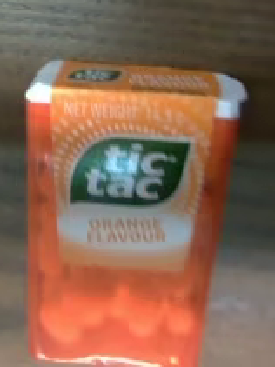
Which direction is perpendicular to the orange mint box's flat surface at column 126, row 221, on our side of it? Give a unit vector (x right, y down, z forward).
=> [-0.01, 0.51, -0.86]
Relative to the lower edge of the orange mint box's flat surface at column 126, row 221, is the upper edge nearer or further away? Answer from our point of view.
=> nearer
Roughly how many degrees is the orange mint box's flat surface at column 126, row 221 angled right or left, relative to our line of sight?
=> 2 degrees left
